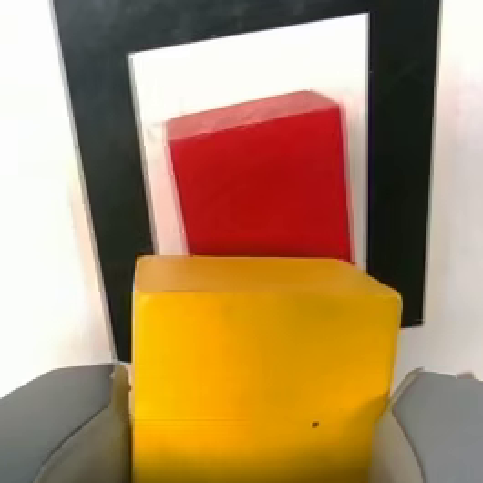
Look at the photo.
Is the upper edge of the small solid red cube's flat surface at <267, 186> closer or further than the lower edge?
closer
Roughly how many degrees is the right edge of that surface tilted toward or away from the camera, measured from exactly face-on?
away by 5 degrees
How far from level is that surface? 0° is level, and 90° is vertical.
3 degrees
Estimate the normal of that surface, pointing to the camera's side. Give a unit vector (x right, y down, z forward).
x=0.05, y=0.25, z=-0.97
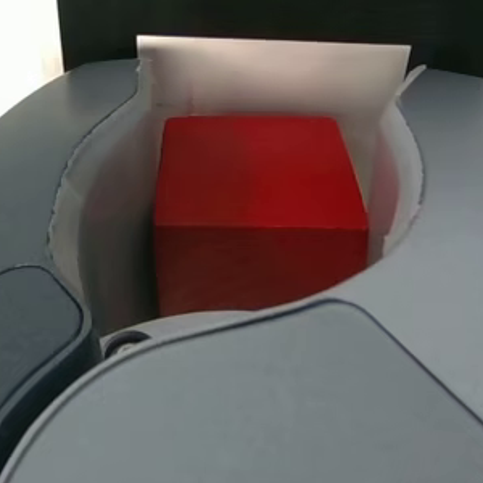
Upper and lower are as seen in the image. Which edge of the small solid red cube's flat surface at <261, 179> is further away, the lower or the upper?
upper
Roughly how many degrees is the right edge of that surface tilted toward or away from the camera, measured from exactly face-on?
away by 6 degrees
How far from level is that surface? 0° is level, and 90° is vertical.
87 degrees
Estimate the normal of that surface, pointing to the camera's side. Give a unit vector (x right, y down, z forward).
x=0.05, y=-0.70, z=-0.71
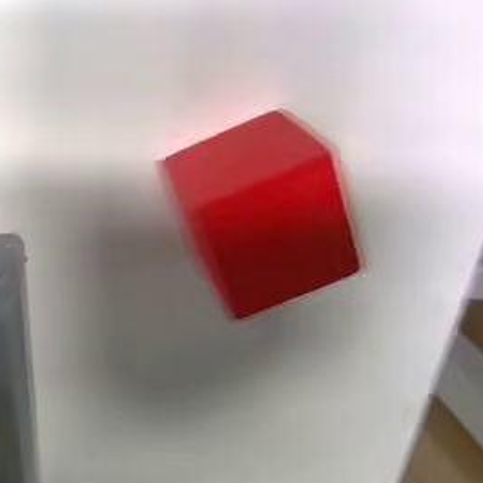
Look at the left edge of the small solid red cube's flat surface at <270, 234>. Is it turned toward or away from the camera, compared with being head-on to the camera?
toward
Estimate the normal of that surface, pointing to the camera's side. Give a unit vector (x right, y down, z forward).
x=0.32, y=0.41, z=-0.86
